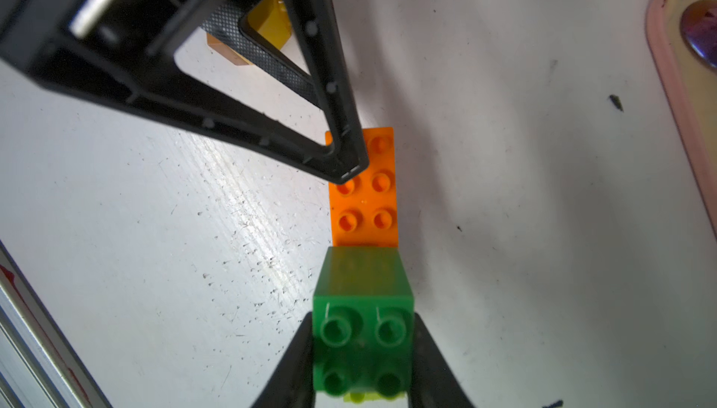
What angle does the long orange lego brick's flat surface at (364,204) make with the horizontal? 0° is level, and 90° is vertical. 9 deg.
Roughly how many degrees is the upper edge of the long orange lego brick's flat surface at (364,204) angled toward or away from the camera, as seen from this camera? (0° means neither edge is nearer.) 2 deg toward.
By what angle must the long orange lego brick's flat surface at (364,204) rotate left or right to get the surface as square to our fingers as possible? 0 deg.
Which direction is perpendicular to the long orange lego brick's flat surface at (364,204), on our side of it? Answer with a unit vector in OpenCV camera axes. x=-0.01, y=0.03, z=-1.00
